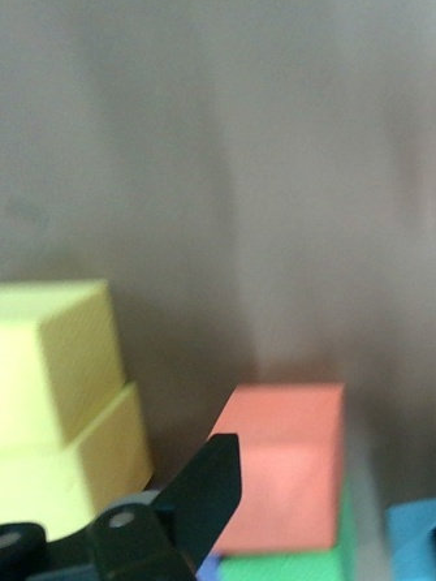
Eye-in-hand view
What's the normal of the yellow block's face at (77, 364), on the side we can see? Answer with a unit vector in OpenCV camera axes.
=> (0.95, -0.03, -0.32)
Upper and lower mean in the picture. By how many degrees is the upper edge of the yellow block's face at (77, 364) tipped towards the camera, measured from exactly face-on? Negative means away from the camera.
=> 0
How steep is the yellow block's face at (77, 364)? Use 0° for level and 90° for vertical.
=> 89°
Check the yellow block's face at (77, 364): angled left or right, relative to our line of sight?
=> right
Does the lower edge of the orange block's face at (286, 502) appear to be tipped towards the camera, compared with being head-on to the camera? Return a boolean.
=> false
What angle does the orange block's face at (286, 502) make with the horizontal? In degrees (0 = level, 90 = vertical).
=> 9°
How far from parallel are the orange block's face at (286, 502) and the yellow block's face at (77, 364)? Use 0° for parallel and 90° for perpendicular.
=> 85°
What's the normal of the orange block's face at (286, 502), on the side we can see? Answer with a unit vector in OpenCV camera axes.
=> (-0.23, 0.15, -0.96)
